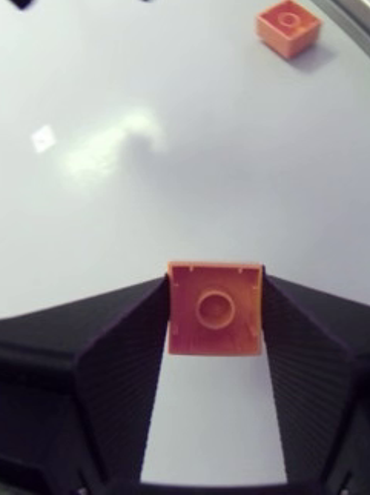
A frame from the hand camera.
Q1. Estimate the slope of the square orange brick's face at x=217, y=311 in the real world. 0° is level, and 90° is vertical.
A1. 14°

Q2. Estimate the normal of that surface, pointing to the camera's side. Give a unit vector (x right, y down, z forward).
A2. x=-0.11, y=0.06, z=-0.99

